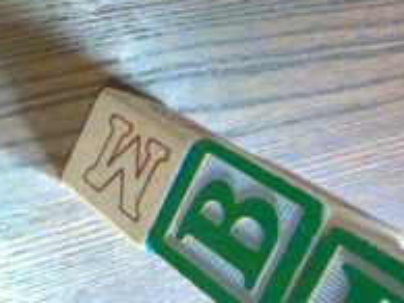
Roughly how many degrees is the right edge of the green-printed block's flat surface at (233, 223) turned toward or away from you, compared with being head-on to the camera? toward me by 26°
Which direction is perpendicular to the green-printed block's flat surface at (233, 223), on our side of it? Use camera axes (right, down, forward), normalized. [-0.47, -0.13, -0.88]
